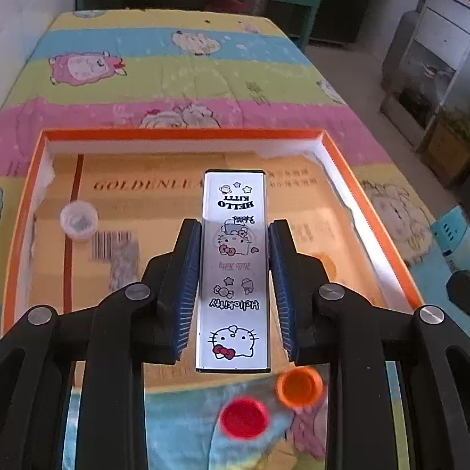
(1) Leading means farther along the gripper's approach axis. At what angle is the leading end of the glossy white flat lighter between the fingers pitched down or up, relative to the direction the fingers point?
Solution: up by 40 degrees
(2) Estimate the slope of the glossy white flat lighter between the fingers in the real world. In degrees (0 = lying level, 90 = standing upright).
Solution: 15 degrees
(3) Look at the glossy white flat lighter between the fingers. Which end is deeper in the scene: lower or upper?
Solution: upper
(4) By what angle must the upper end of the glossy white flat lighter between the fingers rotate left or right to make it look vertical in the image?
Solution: turn it left by 1 degree
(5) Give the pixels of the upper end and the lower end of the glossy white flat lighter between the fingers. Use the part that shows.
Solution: (235, 169) and (232, 373)
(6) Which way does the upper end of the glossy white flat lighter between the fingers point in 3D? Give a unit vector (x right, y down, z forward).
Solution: [0.01, -0.94, 0.33]
